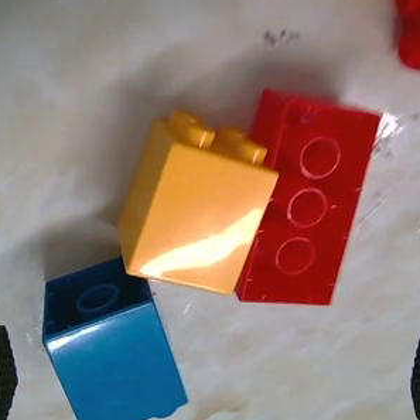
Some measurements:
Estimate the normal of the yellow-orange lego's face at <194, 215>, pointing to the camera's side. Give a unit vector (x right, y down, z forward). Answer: (0.23, 0.36, -0.91)
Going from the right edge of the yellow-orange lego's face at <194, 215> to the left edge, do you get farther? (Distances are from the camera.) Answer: no
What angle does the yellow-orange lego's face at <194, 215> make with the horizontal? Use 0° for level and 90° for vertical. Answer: 1°
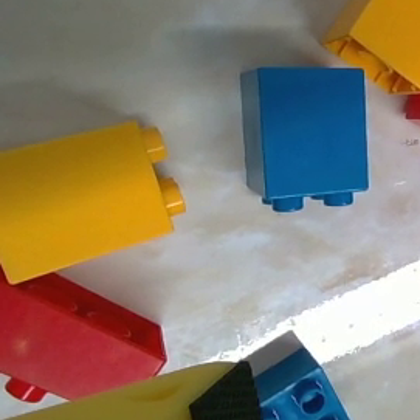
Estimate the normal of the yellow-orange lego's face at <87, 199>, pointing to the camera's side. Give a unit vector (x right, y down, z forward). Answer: (0.11, 0.12, -0.99)
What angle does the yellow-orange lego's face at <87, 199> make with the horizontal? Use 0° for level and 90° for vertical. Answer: 1°
